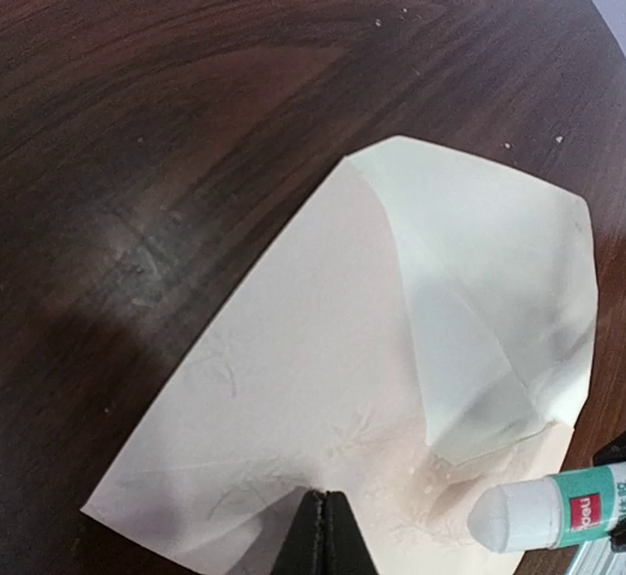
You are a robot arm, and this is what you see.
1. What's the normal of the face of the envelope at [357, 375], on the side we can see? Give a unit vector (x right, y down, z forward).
(0.44, -0.11, -0.89)
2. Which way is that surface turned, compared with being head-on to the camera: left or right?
Right
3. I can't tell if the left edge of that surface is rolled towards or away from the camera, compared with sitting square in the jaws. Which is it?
Towards
